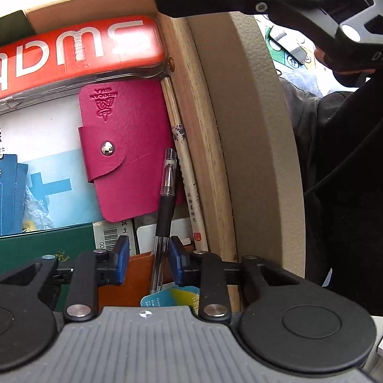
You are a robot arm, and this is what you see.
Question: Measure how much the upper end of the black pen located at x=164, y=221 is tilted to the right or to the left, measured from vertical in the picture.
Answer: 8° right

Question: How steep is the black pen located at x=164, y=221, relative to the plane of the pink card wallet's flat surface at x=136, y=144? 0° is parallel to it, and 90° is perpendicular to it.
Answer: 0°

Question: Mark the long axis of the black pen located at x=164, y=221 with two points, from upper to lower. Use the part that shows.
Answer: x=173, y=148 and x=153, y=294

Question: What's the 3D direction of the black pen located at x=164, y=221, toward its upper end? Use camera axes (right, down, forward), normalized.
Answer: [0.12, -0.99, 0.07]

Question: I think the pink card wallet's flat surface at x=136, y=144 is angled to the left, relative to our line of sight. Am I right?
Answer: No

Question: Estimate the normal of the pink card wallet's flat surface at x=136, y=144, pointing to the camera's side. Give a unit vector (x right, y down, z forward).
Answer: [0.47, -0.01, -0.89]

